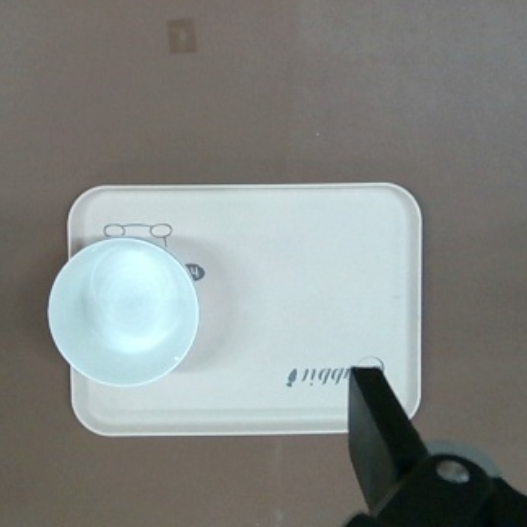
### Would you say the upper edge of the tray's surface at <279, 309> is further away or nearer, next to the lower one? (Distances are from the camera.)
Nearer

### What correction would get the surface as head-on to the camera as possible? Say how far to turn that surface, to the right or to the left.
Turn it to the left by 7°

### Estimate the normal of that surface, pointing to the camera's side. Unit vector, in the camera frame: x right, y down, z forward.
(0.09, 0.21, -0.97)

